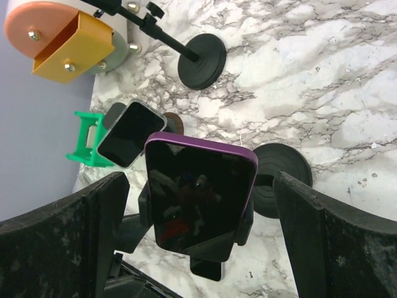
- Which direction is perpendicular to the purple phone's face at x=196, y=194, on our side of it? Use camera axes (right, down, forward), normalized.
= x=-0.20, y=0.63, z=-0.75
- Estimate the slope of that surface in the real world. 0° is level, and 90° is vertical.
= 50 deg
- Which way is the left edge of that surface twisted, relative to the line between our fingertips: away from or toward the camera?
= away
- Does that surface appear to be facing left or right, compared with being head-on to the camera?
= left
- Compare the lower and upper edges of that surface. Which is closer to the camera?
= upper
